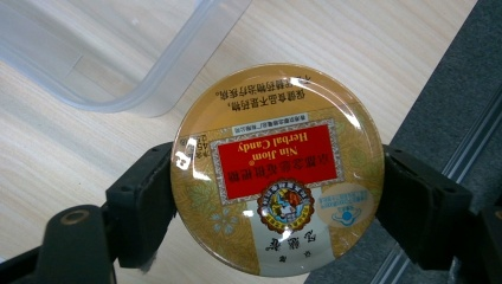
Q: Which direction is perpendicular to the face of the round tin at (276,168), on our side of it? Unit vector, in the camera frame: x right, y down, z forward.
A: [0.04, 0.03, -1.00]
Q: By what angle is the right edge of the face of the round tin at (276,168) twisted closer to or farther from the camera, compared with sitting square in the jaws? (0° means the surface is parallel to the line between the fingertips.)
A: farther from the camera by 2°
